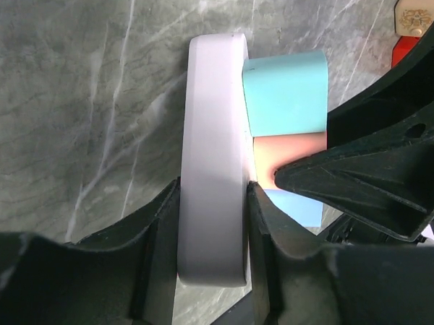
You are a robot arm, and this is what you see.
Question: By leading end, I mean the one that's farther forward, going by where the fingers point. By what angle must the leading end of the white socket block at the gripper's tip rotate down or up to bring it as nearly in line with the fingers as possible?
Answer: turn it down by 23 degrees

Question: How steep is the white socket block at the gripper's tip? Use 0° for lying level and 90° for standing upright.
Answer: 30 degrees

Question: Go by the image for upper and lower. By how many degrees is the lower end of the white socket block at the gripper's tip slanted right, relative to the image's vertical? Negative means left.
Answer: -1

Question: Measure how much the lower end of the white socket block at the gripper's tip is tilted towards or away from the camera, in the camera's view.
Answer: towards by 18 degrees

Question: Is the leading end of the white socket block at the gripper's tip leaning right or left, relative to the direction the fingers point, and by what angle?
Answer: left by 1 degree

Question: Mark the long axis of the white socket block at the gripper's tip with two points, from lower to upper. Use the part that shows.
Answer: (212, 286) and (216, 32)

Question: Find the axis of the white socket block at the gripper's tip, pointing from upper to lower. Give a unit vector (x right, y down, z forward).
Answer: [-0.01, 0.97, -0.25]

